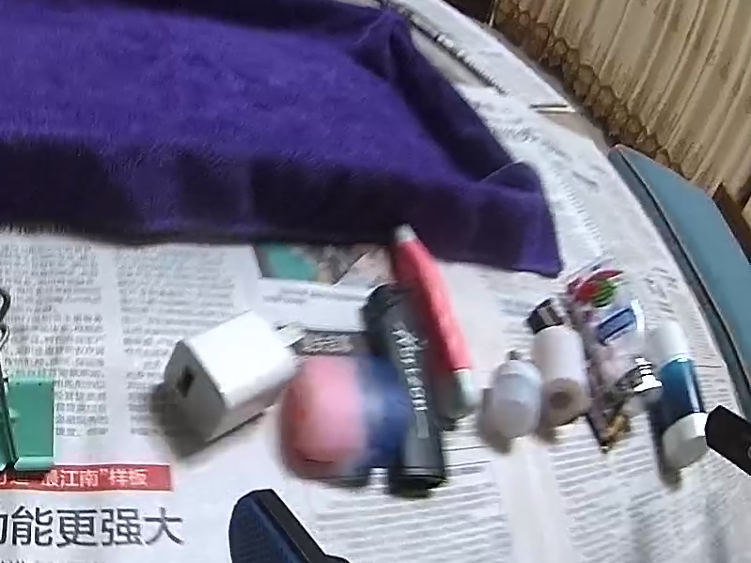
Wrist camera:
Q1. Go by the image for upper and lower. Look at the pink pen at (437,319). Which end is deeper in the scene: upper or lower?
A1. Upper.

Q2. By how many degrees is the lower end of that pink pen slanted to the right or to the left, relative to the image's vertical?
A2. 20 degrees right.

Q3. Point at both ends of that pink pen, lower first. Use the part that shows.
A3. (468,414) and (398,227)

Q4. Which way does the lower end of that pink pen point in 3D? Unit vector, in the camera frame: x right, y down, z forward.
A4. (0.29, 0.75, -0.60)

